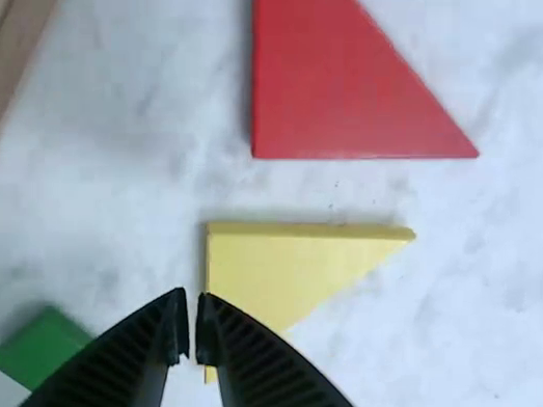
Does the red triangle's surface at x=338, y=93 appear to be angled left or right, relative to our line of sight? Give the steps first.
Normal (right, down, forward): [0.10, 0.34, -0.94]
Result: Right.
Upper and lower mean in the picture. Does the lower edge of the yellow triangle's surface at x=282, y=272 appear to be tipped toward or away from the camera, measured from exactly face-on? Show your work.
Normal (right, down, forward): [0.09, 0.36, -0.93]
Result: Away from the camera.
